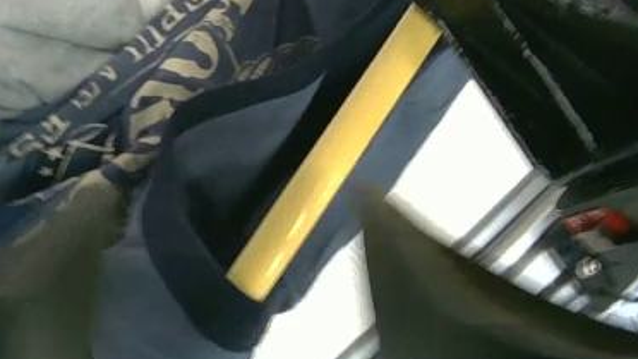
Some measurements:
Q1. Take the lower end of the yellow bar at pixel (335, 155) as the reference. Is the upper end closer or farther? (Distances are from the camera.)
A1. Farther.

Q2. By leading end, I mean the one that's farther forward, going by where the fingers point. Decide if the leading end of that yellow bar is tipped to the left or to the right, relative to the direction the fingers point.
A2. To the right.

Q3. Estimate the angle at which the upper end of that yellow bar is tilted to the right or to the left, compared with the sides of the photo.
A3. 34 deg to the right.

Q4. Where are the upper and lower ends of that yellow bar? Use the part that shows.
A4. (430, 16) and (242, 291)

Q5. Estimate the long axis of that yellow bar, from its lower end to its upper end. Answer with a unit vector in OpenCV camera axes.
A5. x=0.56, y=-0.82, z=0.12

